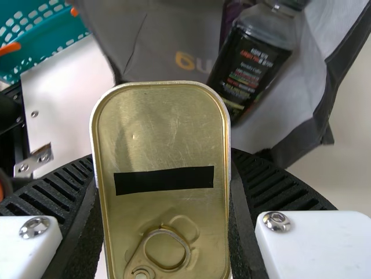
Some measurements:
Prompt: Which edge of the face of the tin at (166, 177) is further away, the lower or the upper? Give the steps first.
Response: Normal (right, down, forward): [0.09, 0.07, -0.99]
Result: the lower edge

